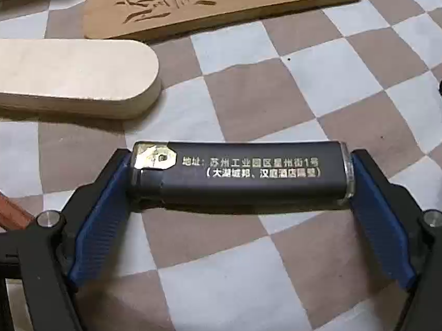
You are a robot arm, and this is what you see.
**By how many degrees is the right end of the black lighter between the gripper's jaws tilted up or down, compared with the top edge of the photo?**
0 deg

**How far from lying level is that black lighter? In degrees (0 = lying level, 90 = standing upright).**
3 deg

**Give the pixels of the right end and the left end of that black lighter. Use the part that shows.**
column 353, row 171 and column 130, row 172

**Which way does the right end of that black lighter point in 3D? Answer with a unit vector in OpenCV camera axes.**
x=1.00, y=0.01, z=-0.04

